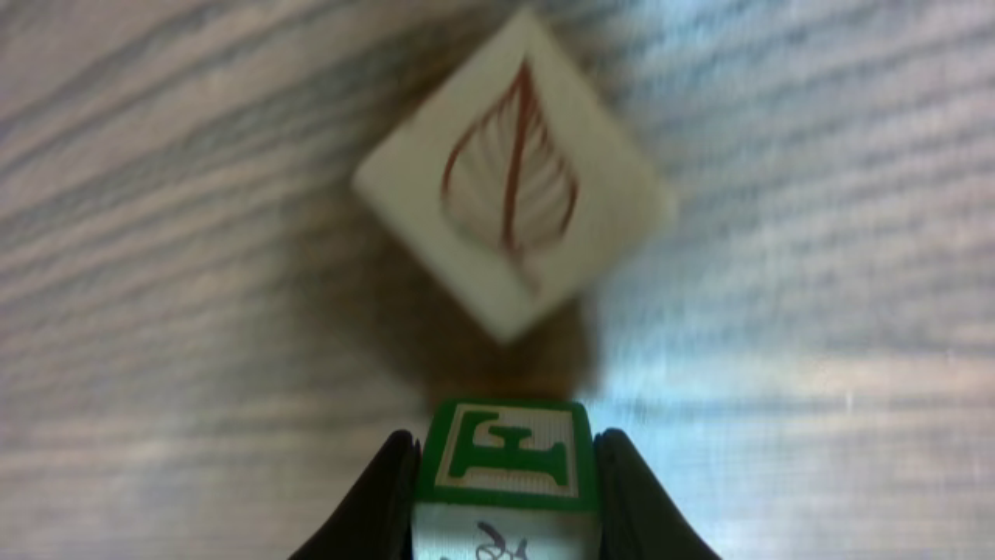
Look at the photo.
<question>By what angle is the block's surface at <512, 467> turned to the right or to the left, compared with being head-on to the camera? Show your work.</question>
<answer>Normal (right, down, forward): [-0.02, -0.92, -0.38]
Result: 1° left</answer>
